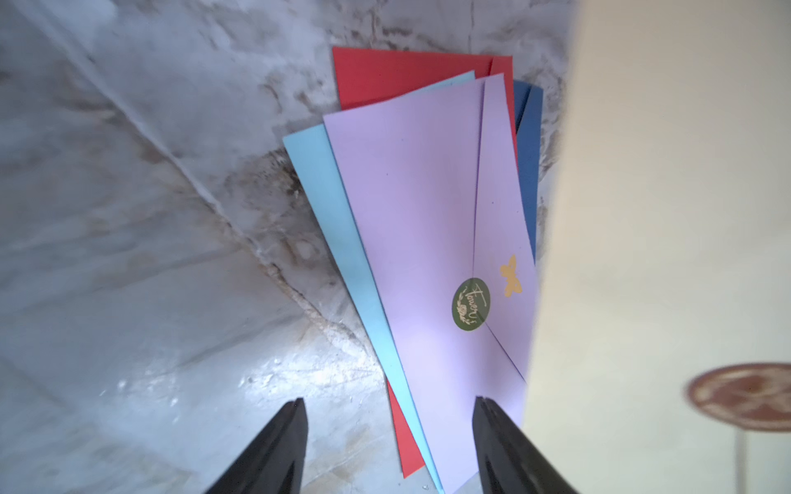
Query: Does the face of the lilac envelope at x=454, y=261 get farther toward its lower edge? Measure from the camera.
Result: Yes
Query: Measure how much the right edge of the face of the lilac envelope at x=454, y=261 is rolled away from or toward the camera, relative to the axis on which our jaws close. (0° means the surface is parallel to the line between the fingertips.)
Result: 25 deg away
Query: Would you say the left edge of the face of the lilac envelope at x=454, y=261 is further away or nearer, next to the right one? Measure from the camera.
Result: Nearer
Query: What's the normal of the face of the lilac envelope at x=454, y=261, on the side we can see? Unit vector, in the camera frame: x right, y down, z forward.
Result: x=0.44, y=0.09, z=-0.89
